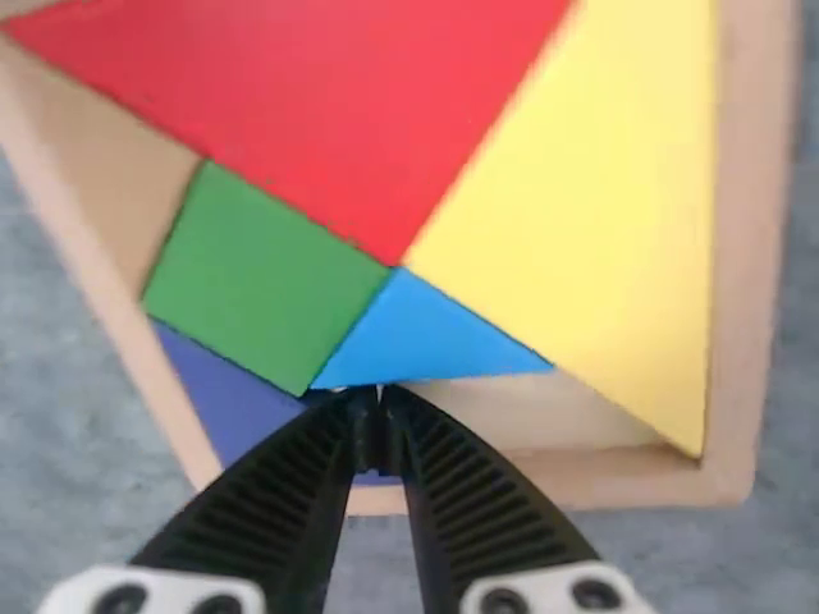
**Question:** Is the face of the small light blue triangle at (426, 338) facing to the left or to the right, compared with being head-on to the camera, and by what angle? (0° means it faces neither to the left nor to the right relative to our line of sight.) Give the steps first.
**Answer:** Normal (right, down, forward): [-0.07, 0.52, -0.85]
Result: left by 3 degrees

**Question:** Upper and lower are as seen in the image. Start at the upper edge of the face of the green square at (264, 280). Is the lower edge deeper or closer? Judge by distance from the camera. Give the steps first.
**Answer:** Normal (right, down, forward): [-0.10, 0.50, -0.86]
Result: deeper

